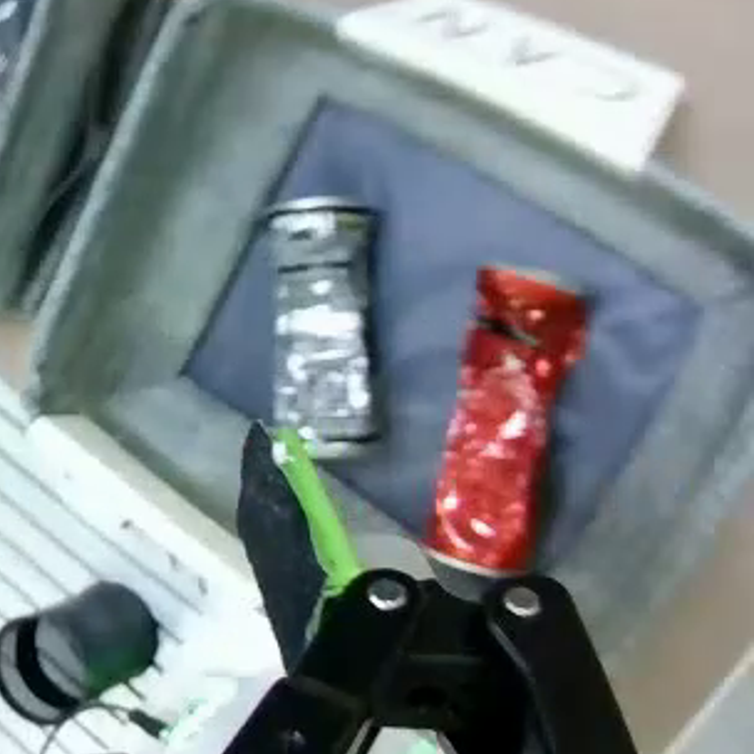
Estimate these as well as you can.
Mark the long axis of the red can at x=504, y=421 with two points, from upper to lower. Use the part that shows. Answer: x=536, y=272 and x=462, y=568
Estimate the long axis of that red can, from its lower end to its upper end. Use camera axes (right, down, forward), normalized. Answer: x=0.22, y=-0.97, z=-0.09
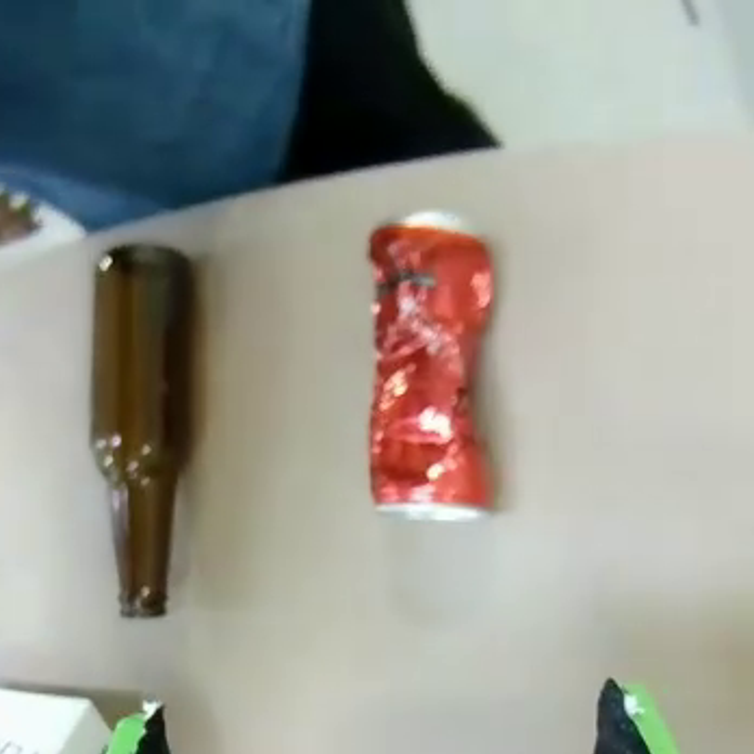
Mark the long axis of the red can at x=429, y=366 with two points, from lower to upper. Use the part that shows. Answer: x=428, y=519 and x=427, y=213
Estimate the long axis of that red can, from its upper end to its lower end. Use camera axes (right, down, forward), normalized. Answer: x=-0.01, y=0.96, z=-0.29
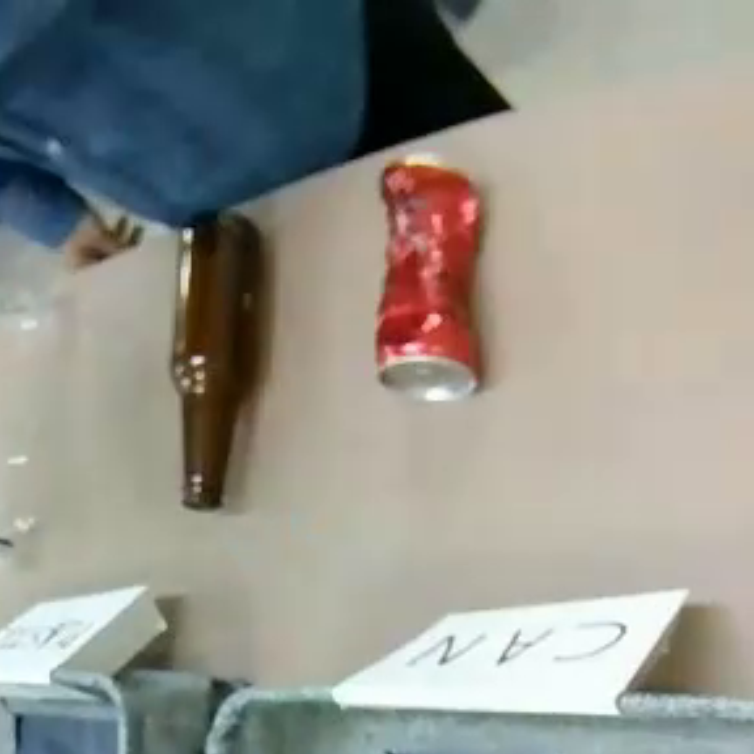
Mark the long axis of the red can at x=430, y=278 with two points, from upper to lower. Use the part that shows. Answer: x=434, y=158 and x=423, y=399
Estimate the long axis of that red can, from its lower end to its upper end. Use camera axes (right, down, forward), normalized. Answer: x=0.09, y=-0.88, z=0.46
